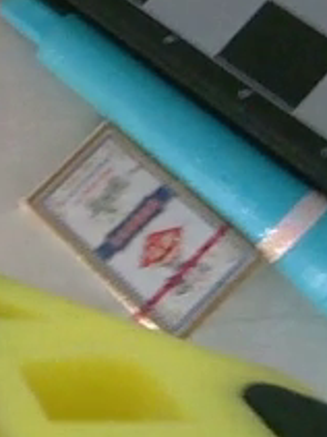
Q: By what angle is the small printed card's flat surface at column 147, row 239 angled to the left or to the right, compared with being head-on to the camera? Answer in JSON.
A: {"direction": "right", "degrees": 7}
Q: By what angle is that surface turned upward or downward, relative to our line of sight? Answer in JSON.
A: {"direction": "up", "degrees": 10}
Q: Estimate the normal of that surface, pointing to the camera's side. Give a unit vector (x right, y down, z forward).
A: [0.13, -0.19, -0.97]
